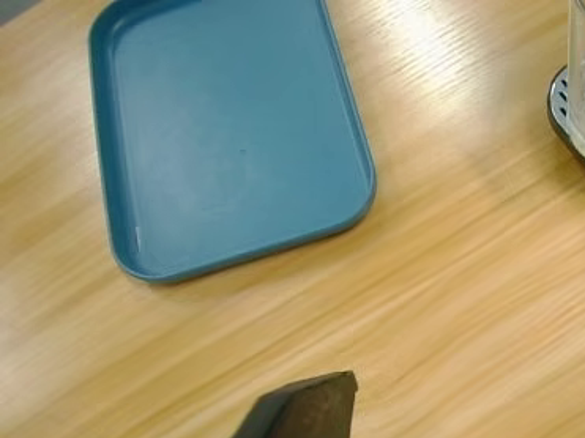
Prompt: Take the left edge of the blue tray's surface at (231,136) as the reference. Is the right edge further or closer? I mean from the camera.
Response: Closer.

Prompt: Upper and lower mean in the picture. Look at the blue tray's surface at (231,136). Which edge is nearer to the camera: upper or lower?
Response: The lower edge.

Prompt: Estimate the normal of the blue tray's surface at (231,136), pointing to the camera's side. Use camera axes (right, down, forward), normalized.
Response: (-0.41, -0.50, -0.76)

